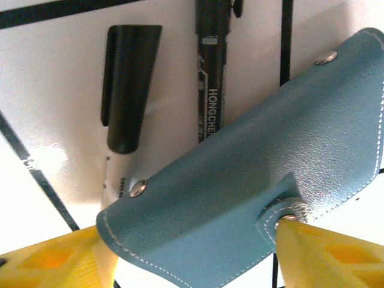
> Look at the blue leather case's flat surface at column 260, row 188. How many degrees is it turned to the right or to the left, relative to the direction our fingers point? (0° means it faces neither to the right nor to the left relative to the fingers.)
17 degrees to the right
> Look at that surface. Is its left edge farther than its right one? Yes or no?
no
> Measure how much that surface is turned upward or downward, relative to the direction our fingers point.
3 degrees downward
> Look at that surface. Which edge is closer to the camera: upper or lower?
the upper edge
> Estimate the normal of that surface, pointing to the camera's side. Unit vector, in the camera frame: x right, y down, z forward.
x=0.30, y=0.45, z=-0.84
